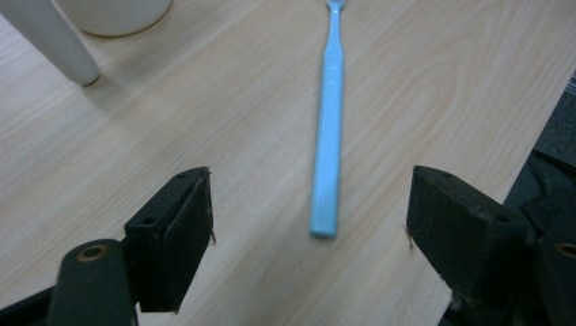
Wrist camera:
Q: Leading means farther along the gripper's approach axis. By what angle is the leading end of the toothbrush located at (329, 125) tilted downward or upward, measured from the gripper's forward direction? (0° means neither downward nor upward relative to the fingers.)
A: 48 degrees up.
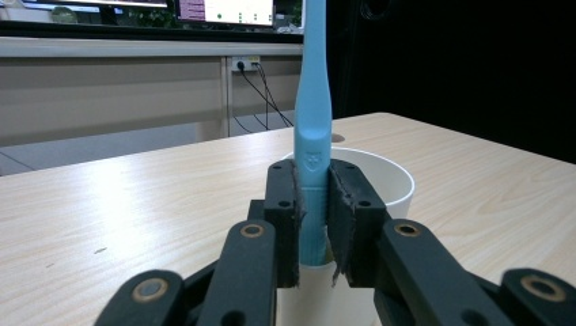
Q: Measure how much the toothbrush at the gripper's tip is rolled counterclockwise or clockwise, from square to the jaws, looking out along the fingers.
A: 1 degree CCW.
